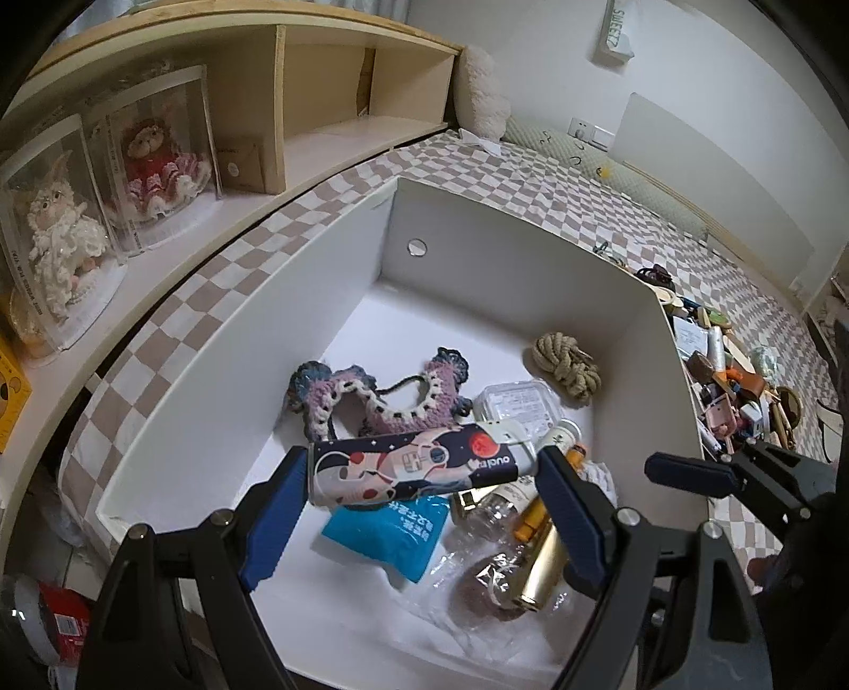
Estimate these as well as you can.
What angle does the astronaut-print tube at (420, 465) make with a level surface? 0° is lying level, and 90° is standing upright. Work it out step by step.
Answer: Ends: left (307, 476); right (533, 446)
Axis, right to left (right, down, forward): [-0.99, 0.10, -0.13]
Up: [0.21, -0.63, -0.75]
Result: 10°
